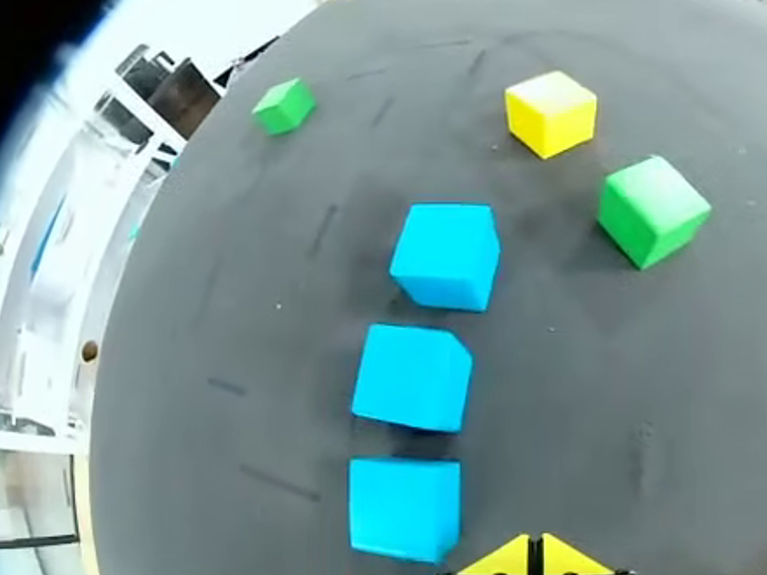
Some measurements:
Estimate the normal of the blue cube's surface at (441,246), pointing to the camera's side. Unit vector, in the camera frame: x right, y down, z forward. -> x=-0.40, y=-0.39, z=-0.83
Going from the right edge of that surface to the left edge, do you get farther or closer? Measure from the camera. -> Farther
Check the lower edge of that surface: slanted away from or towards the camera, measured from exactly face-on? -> Towards the camera
